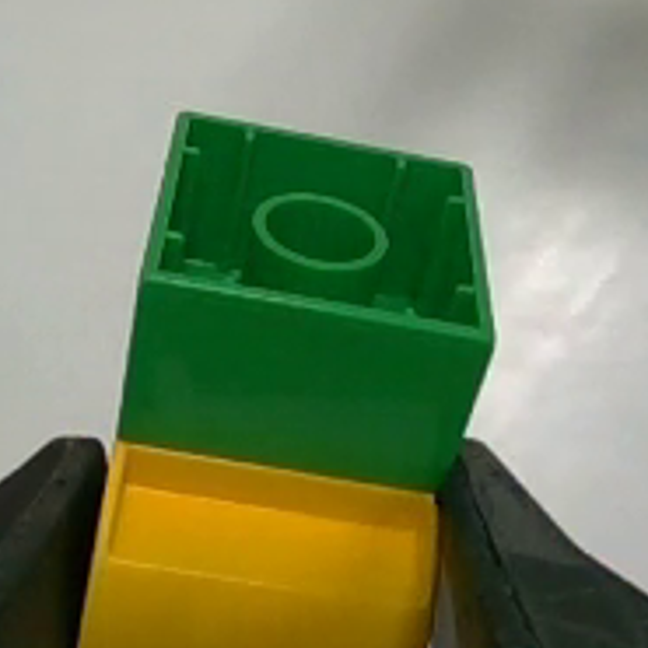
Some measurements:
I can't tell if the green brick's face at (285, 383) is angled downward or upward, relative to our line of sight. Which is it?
down

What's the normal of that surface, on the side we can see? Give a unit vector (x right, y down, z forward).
x=-0.04, y=0.59, z=-0.81

